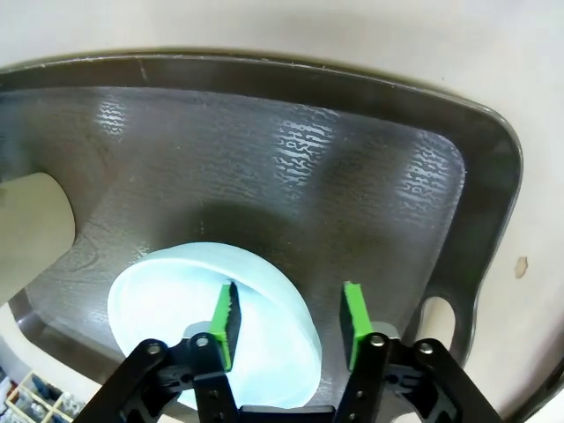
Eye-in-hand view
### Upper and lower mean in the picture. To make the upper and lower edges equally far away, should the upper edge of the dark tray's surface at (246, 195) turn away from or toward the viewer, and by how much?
turn it 20 degrees away from the viewer

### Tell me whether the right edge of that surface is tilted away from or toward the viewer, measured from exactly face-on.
toward the viewer

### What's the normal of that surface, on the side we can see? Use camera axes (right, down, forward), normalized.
x=-0.20, y=0.38, z=-0.91

